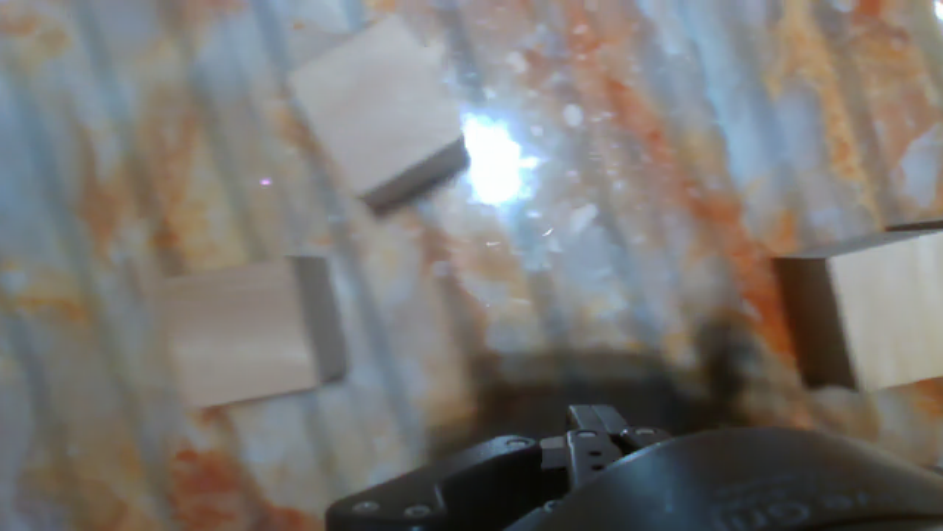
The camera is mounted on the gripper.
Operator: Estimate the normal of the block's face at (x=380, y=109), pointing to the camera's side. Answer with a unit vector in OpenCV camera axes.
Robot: [-0.06, 0.03, -1.00]
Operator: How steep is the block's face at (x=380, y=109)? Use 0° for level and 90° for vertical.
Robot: 2°.
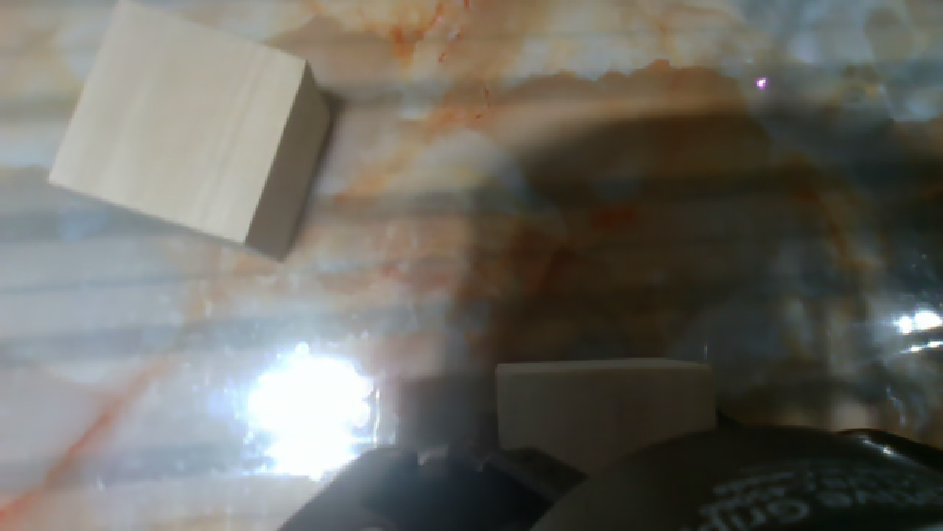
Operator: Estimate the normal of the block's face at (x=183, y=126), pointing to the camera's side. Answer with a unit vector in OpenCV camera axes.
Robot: [0.12, -0.08, -0.99]
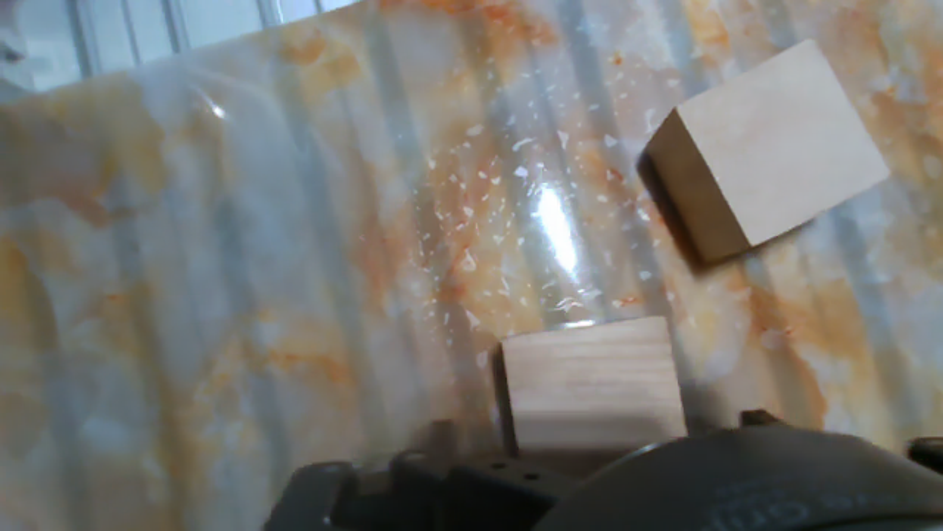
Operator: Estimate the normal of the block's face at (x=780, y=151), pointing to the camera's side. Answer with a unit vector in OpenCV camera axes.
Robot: [-0.07, -0.08, -0.99]
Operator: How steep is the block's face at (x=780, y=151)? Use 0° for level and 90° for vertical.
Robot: 2°.
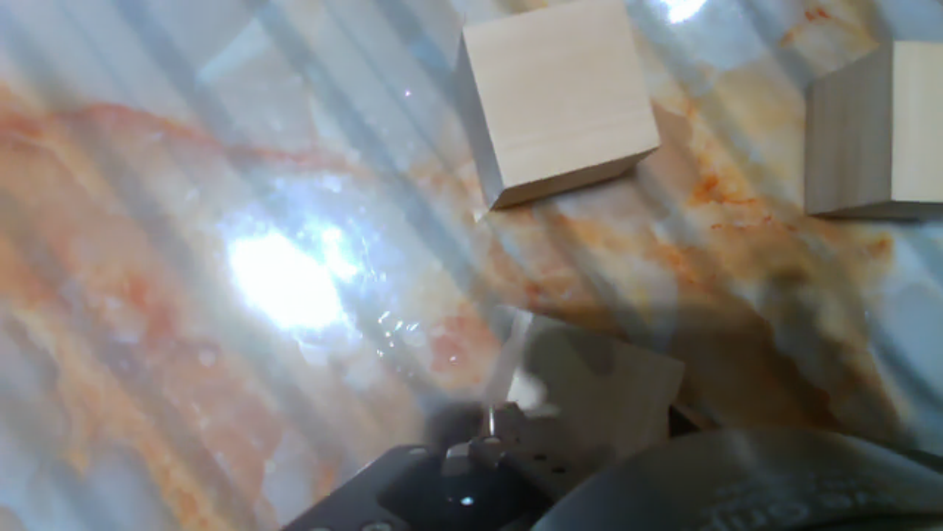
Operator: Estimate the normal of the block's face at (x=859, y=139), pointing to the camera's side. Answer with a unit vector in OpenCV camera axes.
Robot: [-1.00, -0.02, -0.06]
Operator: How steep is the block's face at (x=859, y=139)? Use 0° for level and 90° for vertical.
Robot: 89°.
